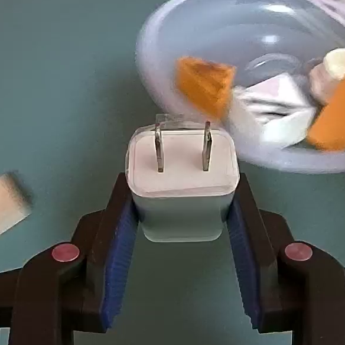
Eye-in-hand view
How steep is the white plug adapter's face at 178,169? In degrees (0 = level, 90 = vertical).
13°
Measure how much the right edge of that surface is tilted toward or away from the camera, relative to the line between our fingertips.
2° toward
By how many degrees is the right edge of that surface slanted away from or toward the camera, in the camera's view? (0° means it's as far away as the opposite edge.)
2° toward
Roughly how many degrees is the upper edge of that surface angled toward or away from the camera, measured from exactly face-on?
22° away
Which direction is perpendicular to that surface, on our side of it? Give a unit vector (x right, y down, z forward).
(-0.05, -0.37, -0.93)
